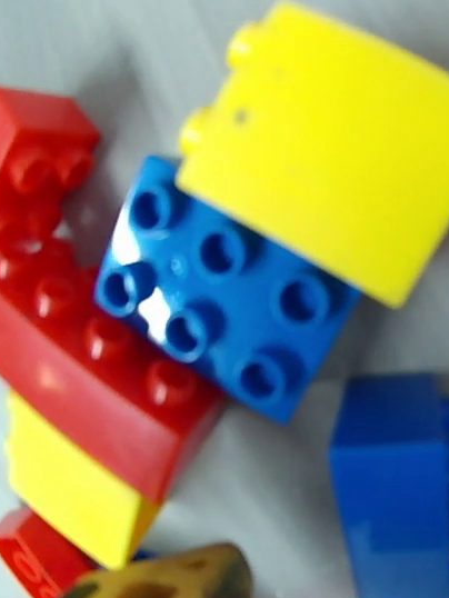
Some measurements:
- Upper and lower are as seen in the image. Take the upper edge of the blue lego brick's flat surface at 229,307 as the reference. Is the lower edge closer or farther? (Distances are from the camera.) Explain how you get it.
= Normal (right, down, forward): x=-0.36, y=0.21, z=-0.91
Result: Farther.
